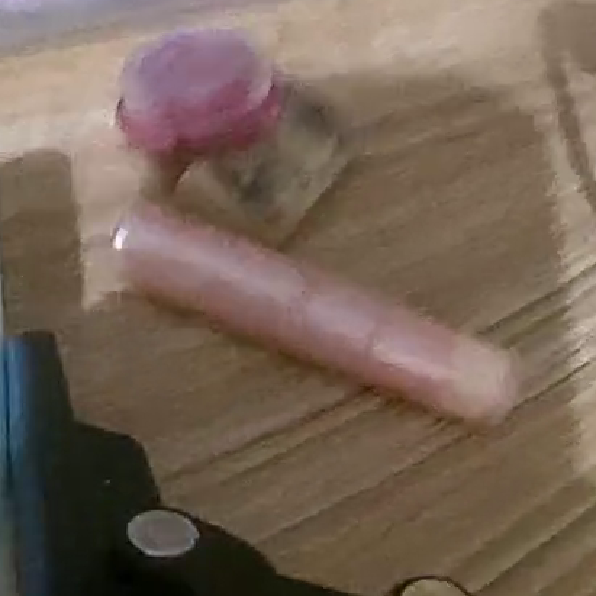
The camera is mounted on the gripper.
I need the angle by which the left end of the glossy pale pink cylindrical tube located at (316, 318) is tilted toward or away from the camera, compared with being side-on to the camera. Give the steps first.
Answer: Ends: left (114, 232); right (516, 401)
Axis, right to left (right, down, forward): (-0.91, -0.39, -0.12)
Result: 9 degrees toward
